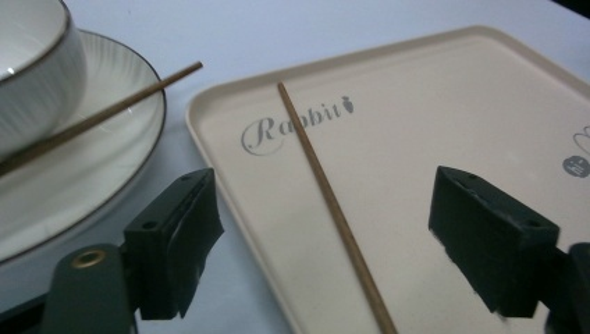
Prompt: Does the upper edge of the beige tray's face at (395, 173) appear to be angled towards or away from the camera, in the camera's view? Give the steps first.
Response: Normal (right, down, forward): [0.14, -0.59, -0.80]
Result: away

